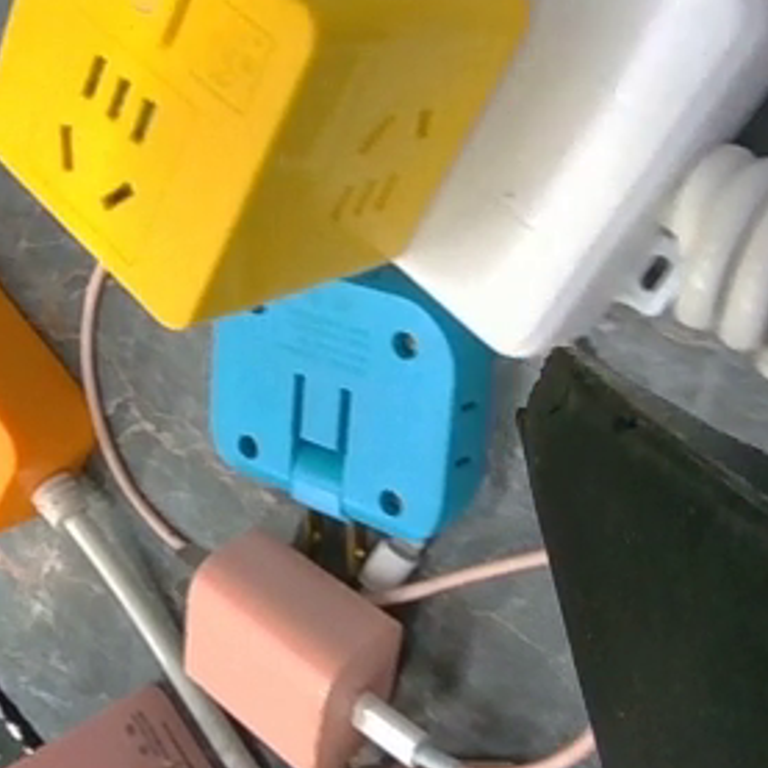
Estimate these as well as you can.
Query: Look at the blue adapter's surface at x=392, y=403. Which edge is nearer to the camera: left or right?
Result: the right edge
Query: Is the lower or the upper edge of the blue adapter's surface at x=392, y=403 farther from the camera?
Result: the lower edge
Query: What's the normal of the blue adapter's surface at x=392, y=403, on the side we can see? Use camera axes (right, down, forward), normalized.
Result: (-0.56, 0.24, -0.79)
